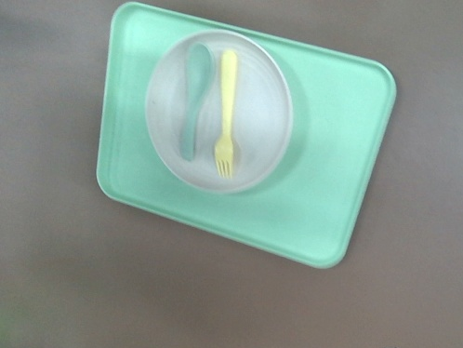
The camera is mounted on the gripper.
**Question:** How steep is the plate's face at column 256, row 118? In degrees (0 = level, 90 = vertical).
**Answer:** 2°

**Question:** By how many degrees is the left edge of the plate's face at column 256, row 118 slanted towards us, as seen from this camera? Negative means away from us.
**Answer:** -17

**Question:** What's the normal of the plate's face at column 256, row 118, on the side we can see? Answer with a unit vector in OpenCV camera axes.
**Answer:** x=-0.35, y=0.12, z=-0.93

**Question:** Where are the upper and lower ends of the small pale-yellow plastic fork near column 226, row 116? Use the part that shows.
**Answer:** column 230, row 49 and column 223, row 177

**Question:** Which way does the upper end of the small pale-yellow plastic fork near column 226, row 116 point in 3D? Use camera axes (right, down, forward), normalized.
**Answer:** x=0.07, y=-0.99, z=-0.14

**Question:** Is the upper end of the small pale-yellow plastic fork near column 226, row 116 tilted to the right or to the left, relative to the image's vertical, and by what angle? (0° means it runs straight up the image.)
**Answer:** to the right by 3°

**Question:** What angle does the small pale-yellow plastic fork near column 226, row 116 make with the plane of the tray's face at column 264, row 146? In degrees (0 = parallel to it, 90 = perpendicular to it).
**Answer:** 1°

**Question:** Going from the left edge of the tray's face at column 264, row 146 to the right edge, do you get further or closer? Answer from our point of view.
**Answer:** closer

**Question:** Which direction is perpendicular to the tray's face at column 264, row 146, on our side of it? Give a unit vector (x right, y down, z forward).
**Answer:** x=-0.38, y=0.12, z=-0.92

